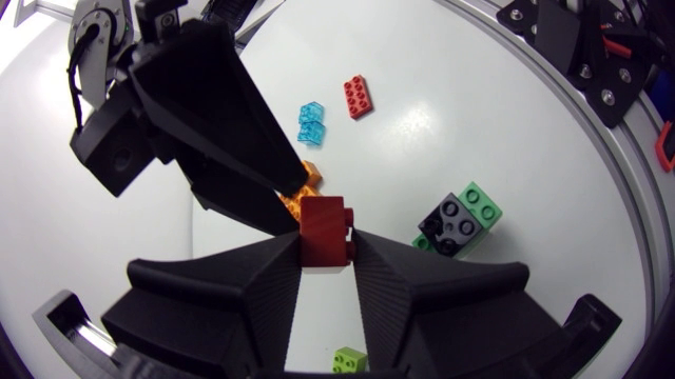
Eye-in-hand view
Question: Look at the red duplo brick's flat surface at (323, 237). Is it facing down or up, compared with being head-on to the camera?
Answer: Up.

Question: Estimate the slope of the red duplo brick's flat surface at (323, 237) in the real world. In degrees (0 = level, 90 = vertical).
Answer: 43 degrees.

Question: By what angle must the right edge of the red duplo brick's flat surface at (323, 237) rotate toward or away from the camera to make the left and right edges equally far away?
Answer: 0 degrees.

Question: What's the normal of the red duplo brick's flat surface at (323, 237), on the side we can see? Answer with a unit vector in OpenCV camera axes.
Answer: (0.05, -0.36, -0.93)

